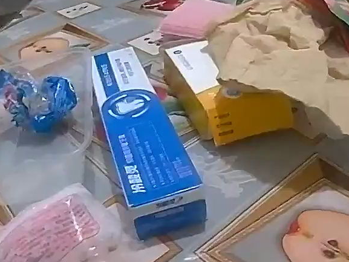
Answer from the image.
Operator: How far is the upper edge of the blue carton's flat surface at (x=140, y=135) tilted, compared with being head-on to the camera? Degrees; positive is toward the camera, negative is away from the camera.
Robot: -51
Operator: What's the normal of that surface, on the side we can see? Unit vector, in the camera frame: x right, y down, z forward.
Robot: [-0.06, -0.78, -0.63]
